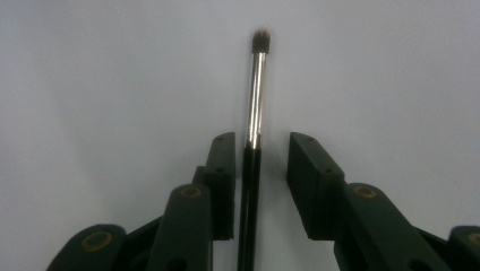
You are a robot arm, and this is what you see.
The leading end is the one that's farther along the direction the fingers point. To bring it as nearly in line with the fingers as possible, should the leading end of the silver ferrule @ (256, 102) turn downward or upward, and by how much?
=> Turn it 72 degrees down
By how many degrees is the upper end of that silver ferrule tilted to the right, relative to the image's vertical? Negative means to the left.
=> 5
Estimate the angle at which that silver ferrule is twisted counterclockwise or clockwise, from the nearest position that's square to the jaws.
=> 4 degrees CW
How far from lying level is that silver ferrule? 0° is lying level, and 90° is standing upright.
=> 2 degrees
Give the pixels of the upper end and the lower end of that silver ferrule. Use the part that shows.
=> (260, 53) and (252, 148)
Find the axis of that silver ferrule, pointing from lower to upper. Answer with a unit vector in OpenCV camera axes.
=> (0.08, -1.00, 0.01)
